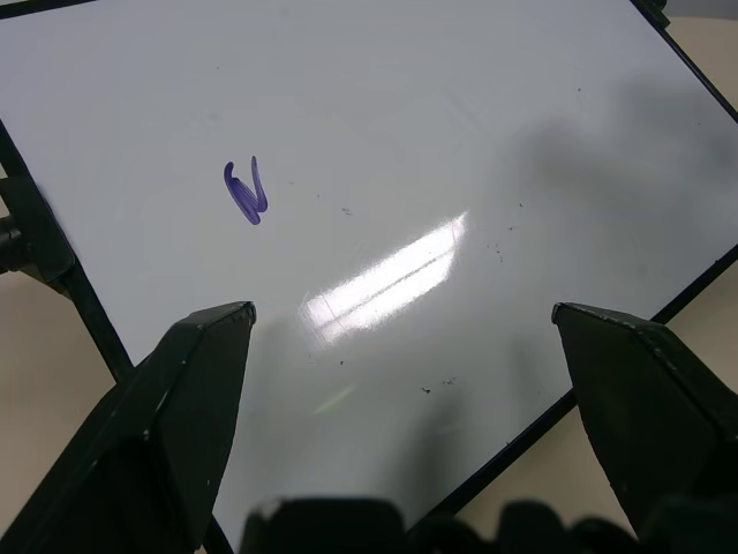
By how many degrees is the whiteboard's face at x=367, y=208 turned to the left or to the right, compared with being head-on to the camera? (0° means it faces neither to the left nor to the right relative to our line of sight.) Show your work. Normal (right, down, forward): (0.24, -0.35, -0.91)
Result: right by 16 degrees
